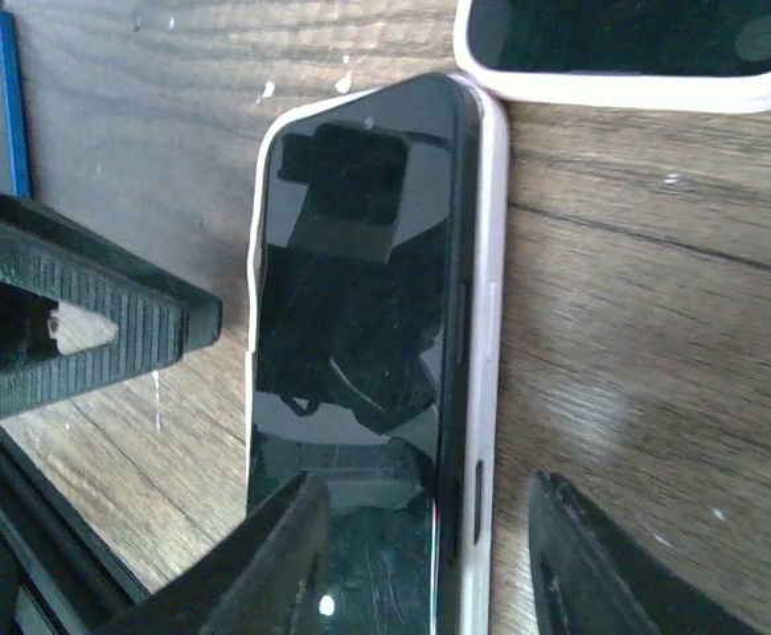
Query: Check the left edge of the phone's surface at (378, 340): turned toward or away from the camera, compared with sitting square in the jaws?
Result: Away
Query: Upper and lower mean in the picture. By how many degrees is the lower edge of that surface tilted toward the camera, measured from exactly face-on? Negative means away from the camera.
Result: 3
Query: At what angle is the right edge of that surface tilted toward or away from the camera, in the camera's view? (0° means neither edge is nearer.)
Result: 41 degrees toward
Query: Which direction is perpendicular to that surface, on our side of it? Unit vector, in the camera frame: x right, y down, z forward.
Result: [-0.64, -0.08, -0.76]
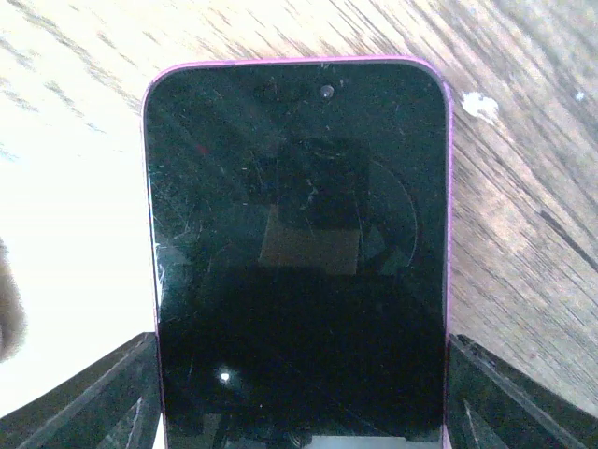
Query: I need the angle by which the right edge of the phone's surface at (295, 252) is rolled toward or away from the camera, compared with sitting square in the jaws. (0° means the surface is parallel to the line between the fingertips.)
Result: 2 degrees toward
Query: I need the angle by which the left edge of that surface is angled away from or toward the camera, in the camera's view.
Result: 3 degrees away
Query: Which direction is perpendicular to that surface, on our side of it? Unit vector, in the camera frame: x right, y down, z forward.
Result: [-0.04, 0.09, -1.00]
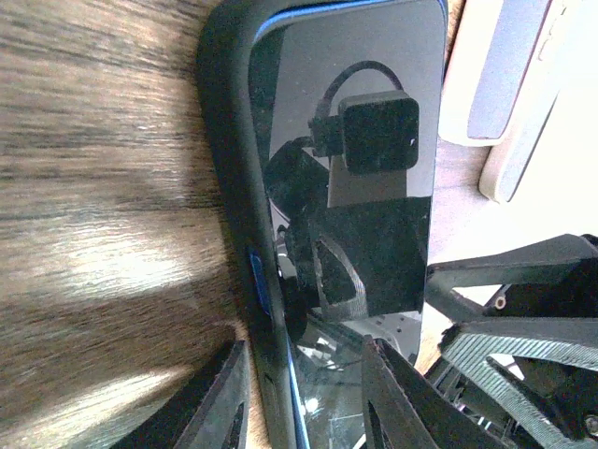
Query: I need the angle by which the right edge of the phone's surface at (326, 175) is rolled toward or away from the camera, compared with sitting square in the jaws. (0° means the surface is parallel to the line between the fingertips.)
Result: 41 degrees away
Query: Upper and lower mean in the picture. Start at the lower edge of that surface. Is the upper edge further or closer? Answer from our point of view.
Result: Closer
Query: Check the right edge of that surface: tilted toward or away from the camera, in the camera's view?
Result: Away
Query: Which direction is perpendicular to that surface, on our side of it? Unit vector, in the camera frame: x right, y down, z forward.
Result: [0.65, 0.30, -0.70]
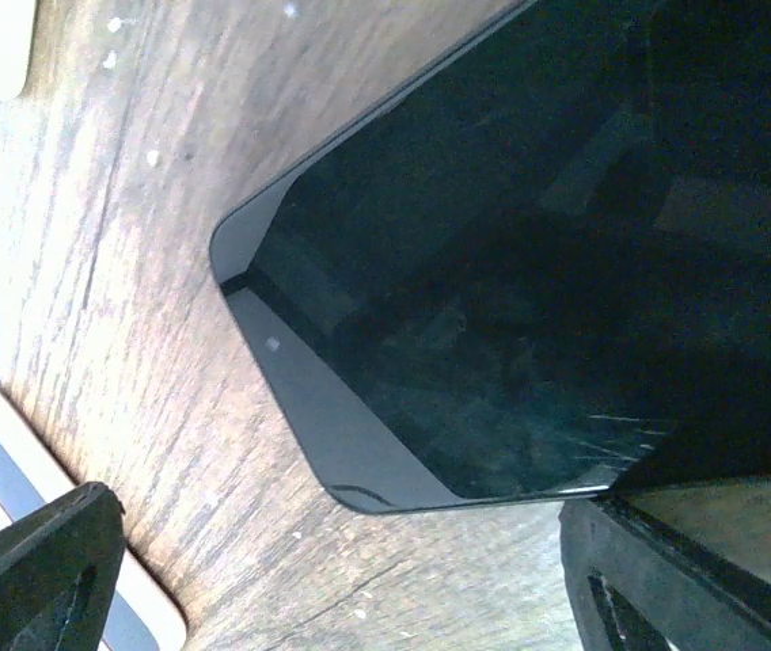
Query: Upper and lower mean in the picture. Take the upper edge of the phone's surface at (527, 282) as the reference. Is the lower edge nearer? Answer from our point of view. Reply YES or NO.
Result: NO
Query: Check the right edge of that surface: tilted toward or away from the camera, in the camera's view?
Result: Toward
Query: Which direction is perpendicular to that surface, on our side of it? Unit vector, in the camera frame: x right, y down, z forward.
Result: [-0.44, 0.34, -0.83]
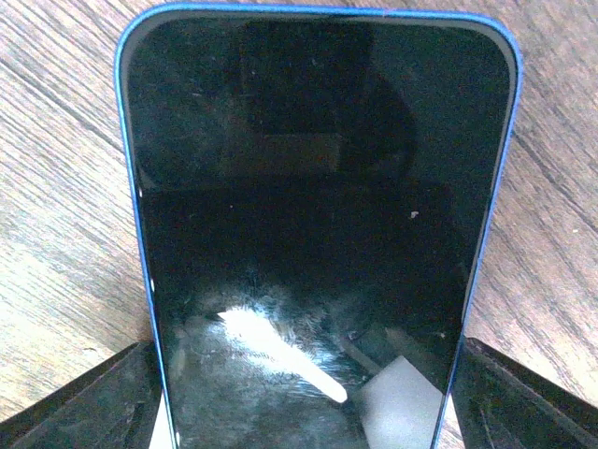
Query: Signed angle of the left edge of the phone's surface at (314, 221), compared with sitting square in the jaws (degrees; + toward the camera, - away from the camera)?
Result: 3
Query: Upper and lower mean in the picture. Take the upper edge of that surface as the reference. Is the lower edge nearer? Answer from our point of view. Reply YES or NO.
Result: NO
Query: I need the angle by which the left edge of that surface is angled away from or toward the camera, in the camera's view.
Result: 5 degrees toward
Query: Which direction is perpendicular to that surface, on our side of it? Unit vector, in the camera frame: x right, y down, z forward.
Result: [0.05, 0.35, -0.94]
